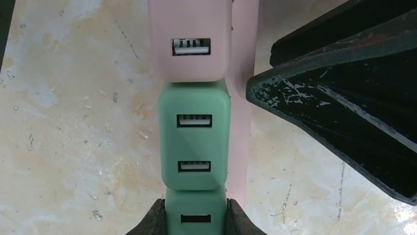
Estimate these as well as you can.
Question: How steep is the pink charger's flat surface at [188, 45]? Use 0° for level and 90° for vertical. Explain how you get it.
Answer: Normal (right, down, forward): (0.04, 0.31, -0.95)
Up: (0.05, 0.30, -0.95)
Result: 1 degree

